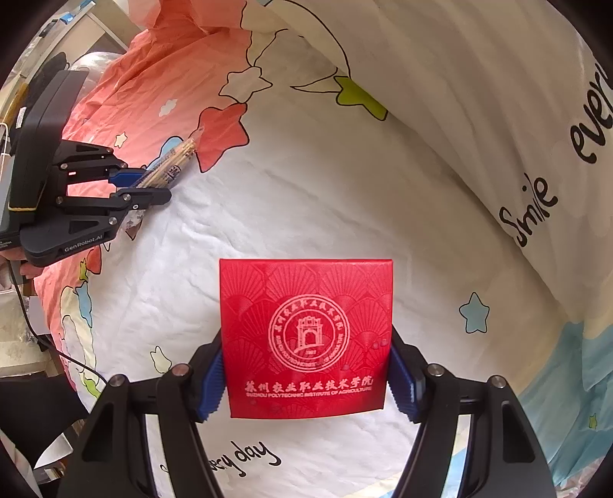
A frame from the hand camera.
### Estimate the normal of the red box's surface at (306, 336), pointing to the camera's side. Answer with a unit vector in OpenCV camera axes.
(0.07, -0.06, -1.00)

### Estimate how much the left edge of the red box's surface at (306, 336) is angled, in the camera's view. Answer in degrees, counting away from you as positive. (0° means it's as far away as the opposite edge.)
-4

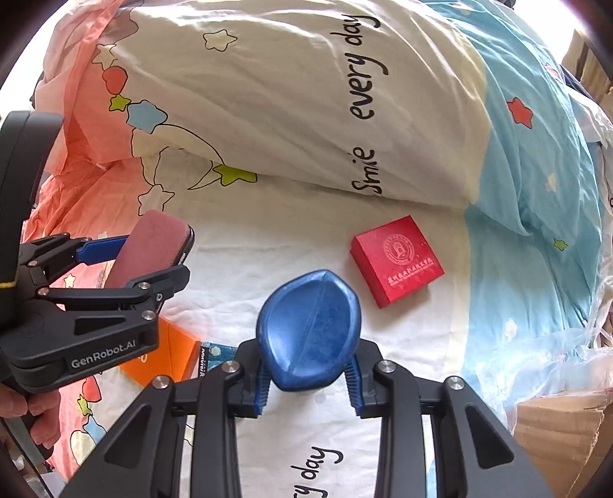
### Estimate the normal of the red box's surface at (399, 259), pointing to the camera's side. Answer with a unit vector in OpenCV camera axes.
(0.00, -0.40, -0.91)

